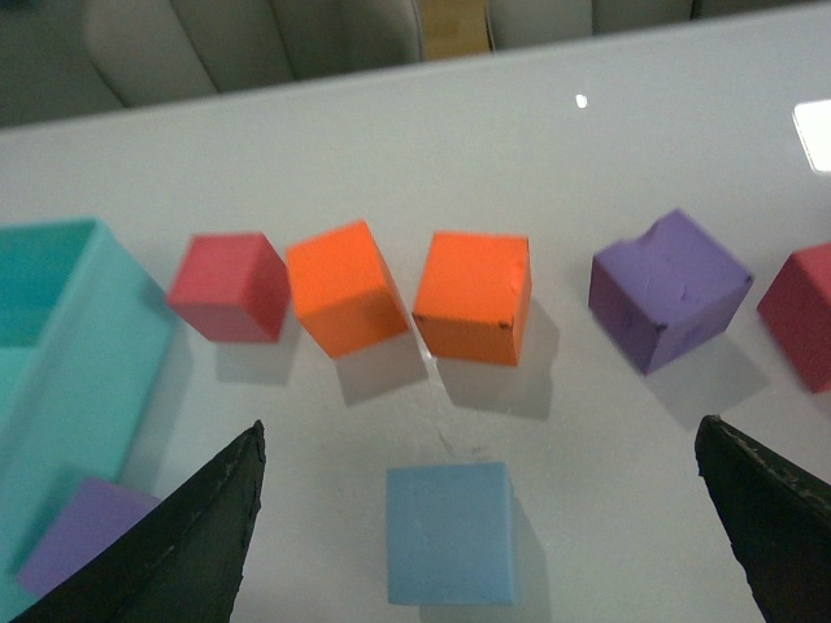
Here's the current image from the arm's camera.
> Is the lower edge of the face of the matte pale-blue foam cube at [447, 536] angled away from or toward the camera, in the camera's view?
Toward the camera
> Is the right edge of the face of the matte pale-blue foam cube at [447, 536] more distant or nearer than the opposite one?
Nearer
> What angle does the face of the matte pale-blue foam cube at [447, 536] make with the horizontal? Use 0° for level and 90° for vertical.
1 deg
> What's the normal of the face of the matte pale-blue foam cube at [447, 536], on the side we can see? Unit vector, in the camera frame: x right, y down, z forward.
[-0.22, -0.52, -0.83]
